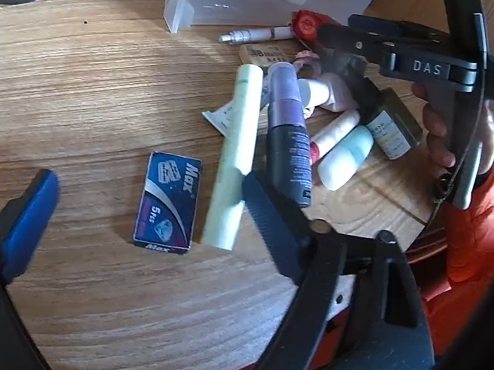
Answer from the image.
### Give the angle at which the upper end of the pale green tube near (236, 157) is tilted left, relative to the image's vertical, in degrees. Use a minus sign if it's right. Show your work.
Ends: upper (250, 64); lower (214, 247)
Result: -11

